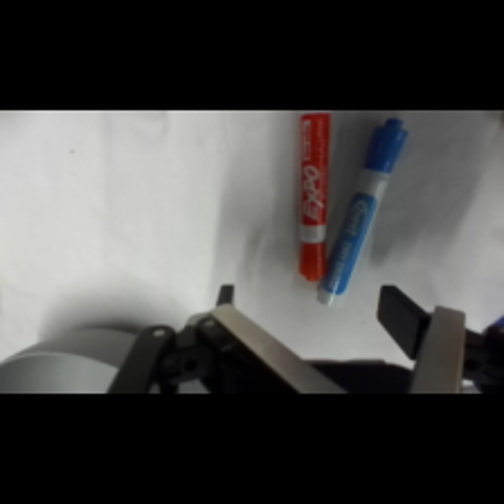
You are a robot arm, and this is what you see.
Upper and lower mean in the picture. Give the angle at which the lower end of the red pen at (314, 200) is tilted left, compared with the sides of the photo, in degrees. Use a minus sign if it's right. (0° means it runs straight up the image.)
1
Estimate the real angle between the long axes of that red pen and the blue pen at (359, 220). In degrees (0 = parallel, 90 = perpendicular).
16 deg
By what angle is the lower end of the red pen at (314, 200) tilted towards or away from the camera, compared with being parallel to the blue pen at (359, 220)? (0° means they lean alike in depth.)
away by 4 deg
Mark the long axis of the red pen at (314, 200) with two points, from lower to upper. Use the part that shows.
(312, 280) and (316, 110)
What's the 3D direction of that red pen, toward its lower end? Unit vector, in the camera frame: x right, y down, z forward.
[0.04, 0.96, 0.28]
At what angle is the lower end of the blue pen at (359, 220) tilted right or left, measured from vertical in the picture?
left by 20 deg
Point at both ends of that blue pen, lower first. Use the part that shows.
(328, 306) and (396, 120)
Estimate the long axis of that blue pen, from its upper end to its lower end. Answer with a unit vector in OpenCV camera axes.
[-0.24, 0.93, 0.27]
